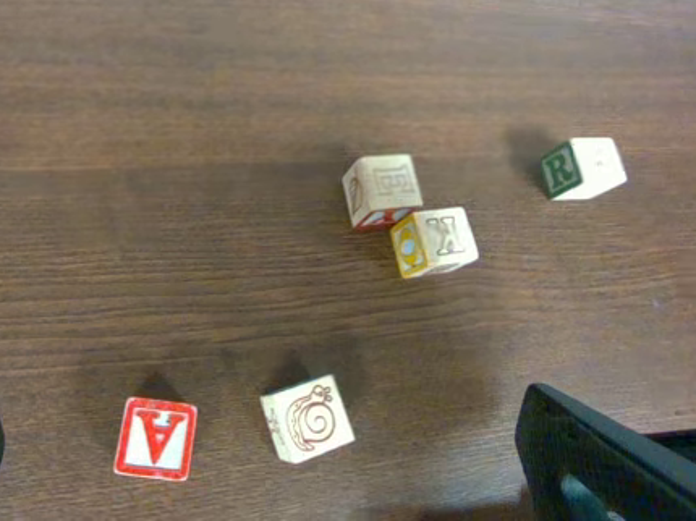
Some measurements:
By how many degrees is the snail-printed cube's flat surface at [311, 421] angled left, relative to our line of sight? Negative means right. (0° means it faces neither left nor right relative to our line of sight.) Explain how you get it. Normal (right, down, forward): x=0.33, y=-0.27, z=-0.91
Result: -15
